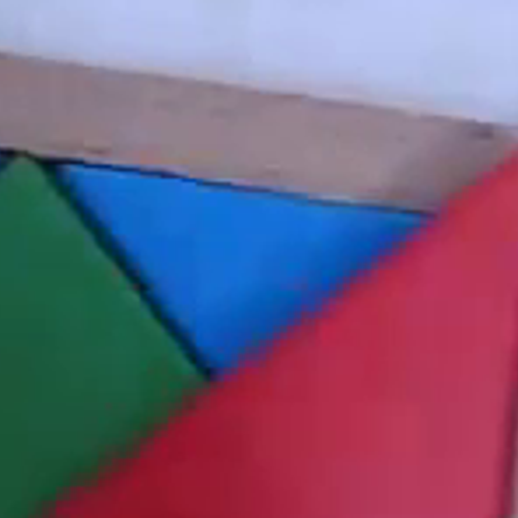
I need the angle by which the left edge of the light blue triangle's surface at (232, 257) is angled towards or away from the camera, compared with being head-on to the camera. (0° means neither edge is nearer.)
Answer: away by 4 degrees
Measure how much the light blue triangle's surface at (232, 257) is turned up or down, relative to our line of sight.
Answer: up by 11 degrees
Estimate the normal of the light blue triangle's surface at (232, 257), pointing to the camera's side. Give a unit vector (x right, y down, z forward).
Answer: x=-0.04, y=-0.19, z=-0.98
